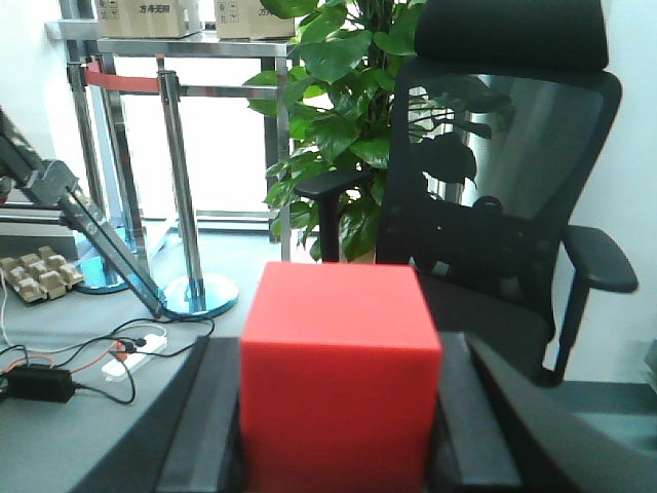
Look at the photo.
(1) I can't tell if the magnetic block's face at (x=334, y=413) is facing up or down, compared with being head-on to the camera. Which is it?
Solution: down
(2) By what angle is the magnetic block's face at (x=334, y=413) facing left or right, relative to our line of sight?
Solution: 0°
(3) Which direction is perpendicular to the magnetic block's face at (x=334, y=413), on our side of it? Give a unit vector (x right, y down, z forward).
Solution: x=0.00, y=0.38, z=-0.93
